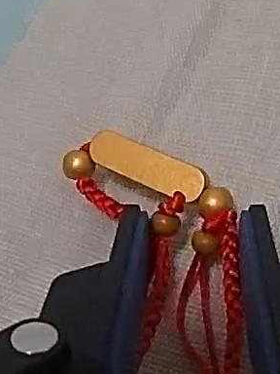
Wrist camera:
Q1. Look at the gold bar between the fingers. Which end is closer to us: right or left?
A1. Right

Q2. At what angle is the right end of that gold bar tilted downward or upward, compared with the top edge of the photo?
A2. Down by 22 degrees

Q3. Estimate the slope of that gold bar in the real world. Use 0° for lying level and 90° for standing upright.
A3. 1 degree

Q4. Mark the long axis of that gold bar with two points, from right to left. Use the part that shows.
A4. <205, 189> and <90, 143>

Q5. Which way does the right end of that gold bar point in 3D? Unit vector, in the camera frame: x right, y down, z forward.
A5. x=0.84, y=0.35, z=-0.41

